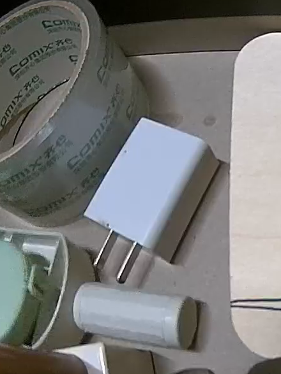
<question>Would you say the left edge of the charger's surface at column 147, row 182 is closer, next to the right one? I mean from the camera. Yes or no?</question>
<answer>no</answer>
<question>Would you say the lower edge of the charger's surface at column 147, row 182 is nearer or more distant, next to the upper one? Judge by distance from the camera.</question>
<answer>nearer</answer>
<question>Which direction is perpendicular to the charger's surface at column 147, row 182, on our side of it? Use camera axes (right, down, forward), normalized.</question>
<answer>(-0.40, -0.38, -0.83)</answer>
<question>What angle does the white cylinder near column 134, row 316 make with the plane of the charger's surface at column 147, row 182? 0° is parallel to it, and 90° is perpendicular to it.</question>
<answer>2 deg</answer>
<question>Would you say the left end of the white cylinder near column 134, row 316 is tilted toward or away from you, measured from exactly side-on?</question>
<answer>away</answer>
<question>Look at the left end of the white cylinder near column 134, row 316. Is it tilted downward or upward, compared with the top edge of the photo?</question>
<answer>up</answer>
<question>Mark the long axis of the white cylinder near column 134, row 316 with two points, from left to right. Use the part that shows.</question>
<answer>column 73, row 302 and column 196, row 329</answer>
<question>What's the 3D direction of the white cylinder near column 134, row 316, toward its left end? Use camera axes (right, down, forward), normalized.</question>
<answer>(-0.86, -0.09, 0.50)</answer>
